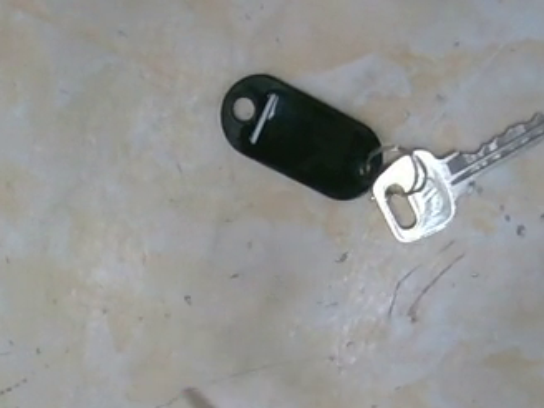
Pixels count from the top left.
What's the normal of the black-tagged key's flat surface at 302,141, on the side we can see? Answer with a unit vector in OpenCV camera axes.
x=-0.02, y=0.14, z=-0.99
